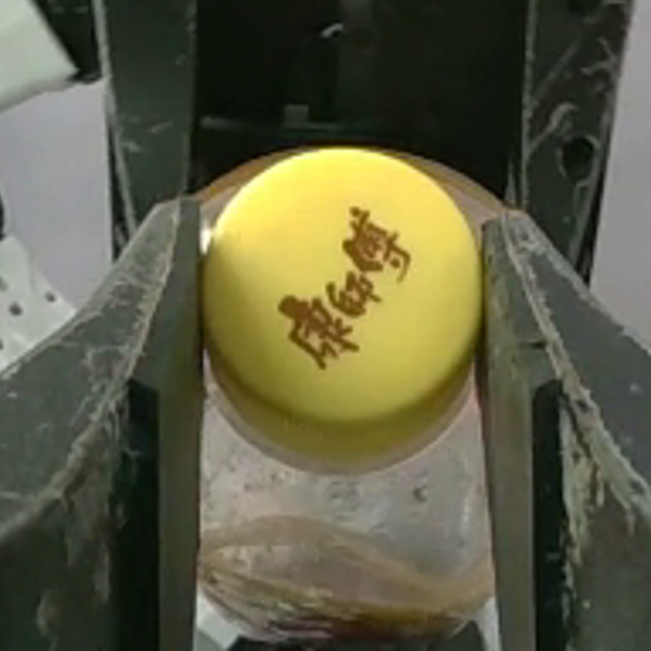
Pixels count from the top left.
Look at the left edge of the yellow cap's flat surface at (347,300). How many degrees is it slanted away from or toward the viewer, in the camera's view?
2° toward the viewer

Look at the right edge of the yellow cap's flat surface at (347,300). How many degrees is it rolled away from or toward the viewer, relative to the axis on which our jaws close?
2° away from the viewer

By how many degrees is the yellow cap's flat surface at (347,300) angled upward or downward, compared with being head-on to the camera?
8° upward

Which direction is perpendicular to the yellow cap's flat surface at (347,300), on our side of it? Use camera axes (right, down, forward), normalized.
[0.01, -0.12, -0.99]

